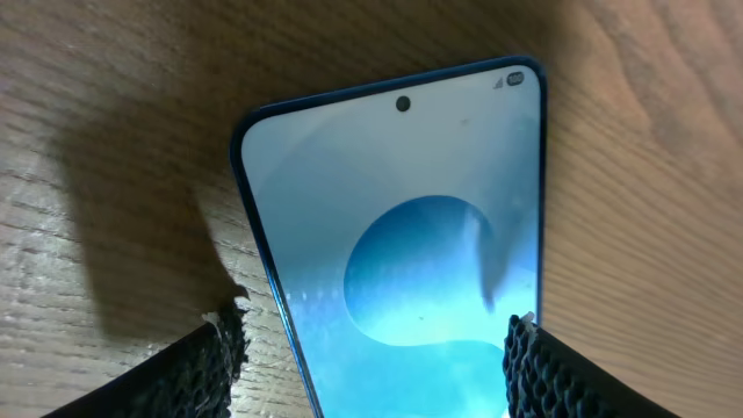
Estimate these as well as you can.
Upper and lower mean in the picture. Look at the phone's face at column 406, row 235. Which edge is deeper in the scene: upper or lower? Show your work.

Normal (right, down, forward): x=0.29, y=0.34, z=-0.89
Result: the lower edge

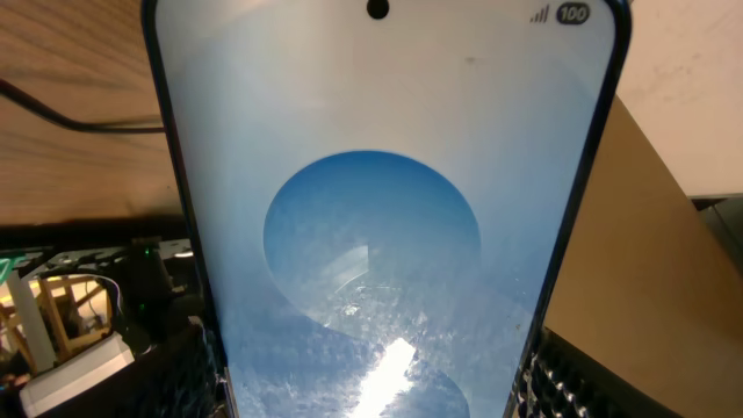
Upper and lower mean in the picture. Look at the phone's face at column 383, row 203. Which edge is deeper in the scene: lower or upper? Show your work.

Normal (right, down, forward): x=-0.05, y=0.40, z=-0.92
Result: the lower edge

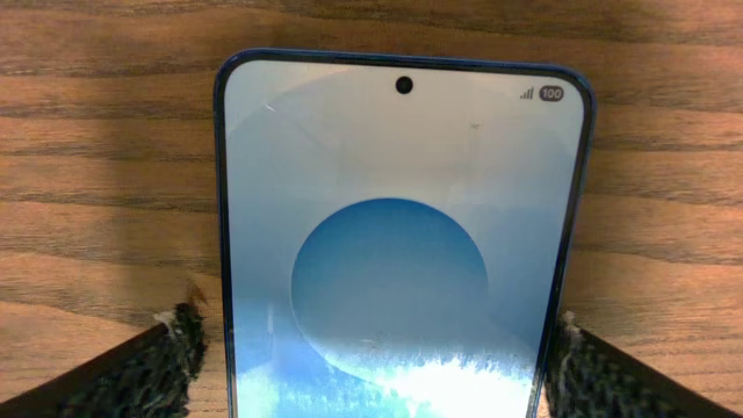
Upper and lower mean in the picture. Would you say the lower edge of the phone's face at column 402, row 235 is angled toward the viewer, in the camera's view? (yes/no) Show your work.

Normal (right, down, forward): x=0.00, y=0.24, z=-0.97
Result: no

